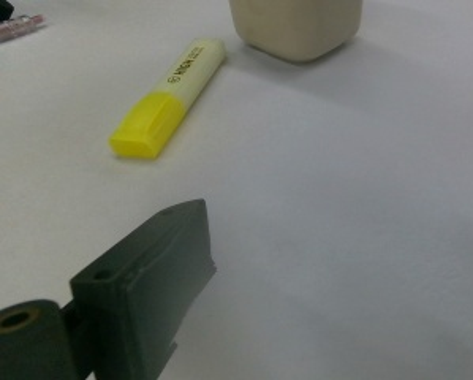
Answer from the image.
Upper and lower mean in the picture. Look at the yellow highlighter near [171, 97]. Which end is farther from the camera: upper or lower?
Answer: upper
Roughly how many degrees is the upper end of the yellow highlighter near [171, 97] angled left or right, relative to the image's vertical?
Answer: right by 38°
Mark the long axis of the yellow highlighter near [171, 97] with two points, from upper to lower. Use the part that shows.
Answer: [217, 37] and [124, 158]
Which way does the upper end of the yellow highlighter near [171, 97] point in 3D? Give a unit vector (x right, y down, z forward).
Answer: [0.29, -0.73, 0.62]
